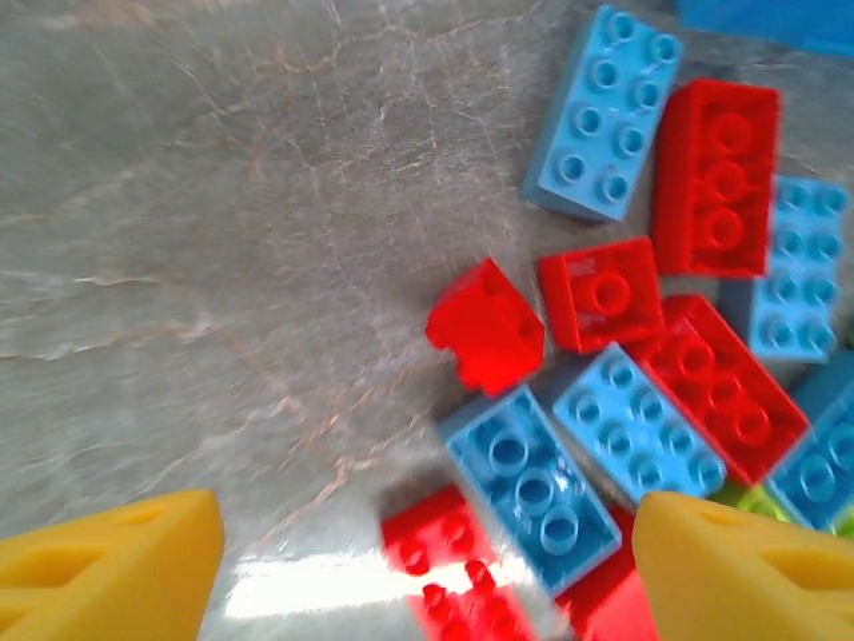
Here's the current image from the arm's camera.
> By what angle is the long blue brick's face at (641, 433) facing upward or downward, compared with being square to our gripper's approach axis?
Up by 23 degrees
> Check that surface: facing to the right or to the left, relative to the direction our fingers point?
Right
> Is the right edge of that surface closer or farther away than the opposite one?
Farther away
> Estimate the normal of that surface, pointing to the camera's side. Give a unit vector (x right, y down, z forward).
(0.17, 0.04, -0.98)
